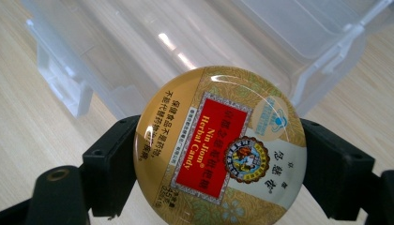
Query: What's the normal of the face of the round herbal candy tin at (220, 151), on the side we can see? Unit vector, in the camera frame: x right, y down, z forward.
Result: x=0.00, y=-0.13, z=-0.99
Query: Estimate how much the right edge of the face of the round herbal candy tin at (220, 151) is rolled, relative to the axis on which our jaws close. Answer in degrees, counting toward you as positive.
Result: 1
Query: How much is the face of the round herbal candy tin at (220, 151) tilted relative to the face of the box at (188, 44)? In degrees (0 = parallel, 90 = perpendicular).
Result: 8°
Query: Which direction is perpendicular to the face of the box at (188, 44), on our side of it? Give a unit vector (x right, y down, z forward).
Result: x=0.05, y=-0.25, z=-0.97
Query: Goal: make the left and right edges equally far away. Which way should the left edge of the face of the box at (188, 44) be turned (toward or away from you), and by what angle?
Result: turn it 1° away from me
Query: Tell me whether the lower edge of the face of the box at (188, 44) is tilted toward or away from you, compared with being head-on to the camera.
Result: toward
